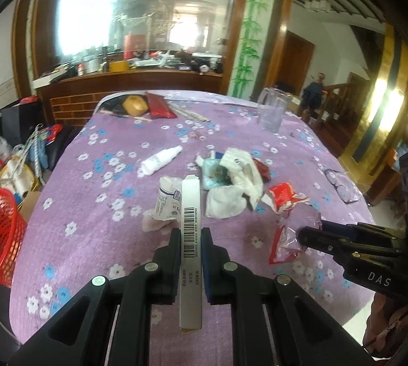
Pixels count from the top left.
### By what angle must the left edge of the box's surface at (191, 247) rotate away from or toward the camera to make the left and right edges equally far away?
Turn it toward the camera by 5°.

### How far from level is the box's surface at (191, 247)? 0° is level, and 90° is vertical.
17°.

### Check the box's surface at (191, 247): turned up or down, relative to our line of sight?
Up.

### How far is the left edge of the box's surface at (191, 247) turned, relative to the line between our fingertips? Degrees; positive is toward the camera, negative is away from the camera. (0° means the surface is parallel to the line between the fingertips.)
-6

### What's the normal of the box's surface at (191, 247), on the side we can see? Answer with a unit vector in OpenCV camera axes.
(-0.02, -0.53, -0.85)

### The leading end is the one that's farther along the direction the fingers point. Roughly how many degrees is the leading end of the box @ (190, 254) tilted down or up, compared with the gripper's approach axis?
Up by 45°.

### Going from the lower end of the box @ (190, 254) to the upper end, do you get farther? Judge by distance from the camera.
Yes.

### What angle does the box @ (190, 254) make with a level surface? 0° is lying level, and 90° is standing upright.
12°.

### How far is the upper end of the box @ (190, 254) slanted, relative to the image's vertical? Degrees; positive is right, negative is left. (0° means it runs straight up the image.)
-1

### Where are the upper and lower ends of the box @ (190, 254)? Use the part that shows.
(190, 174) and (191, 333)

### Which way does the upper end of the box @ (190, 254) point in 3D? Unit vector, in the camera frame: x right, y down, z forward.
(-0.05, -0.85, 0.52)

